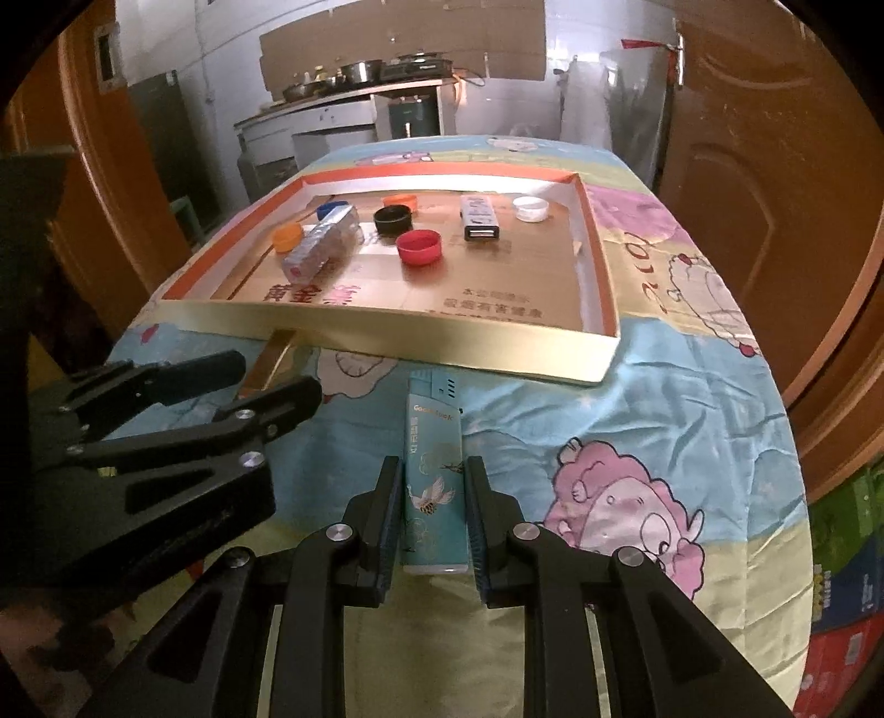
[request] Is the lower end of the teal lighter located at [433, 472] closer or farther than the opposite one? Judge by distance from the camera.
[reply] Closer
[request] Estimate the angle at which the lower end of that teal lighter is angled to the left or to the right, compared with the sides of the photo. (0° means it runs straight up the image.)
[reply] 2° to the right
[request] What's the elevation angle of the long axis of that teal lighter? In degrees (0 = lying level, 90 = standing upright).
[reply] 5°
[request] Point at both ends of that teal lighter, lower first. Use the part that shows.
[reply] [437, 573] and [430, 370]
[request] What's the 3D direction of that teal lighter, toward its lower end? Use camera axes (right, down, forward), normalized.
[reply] (0.05, 0.81, -0.59)
